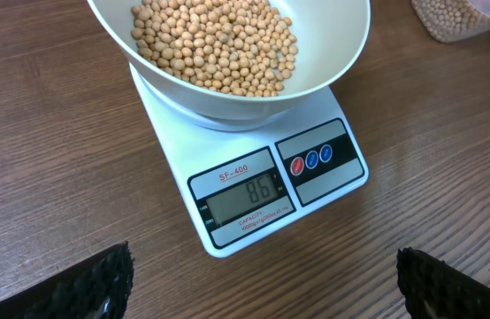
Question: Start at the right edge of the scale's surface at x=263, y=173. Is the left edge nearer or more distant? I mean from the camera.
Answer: Nearer

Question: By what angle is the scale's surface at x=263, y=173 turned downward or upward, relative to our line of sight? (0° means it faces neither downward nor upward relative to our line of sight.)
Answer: Upward by 8°

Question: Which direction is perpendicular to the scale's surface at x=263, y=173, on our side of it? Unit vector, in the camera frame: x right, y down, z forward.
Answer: [0.20, -0.18, -0.96]

